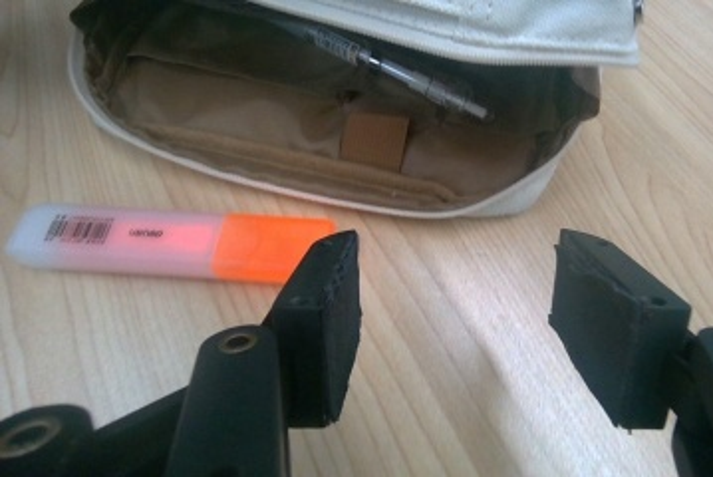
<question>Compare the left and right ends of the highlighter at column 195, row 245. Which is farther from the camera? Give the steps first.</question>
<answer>Ends: right column 333, row 252; left column 7, row 235
Axis, left to right (right, down, forward): x=0.98, y=0.05, z=-0.18
Result: The left end</answer>
